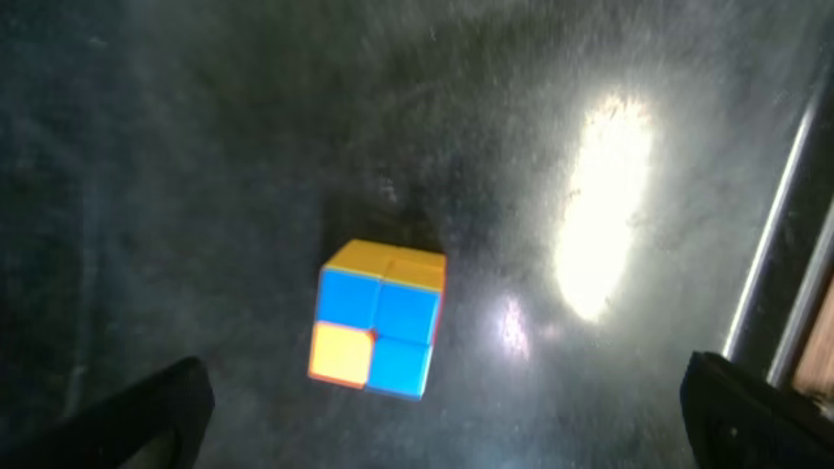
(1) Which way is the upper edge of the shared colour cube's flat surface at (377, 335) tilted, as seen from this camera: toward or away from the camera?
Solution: toward
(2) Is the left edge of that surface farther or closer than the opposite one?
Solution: farther
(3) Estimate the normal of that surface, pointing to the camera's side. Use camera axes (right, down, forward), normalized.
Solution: (-0.09, 0.18, -0.98)
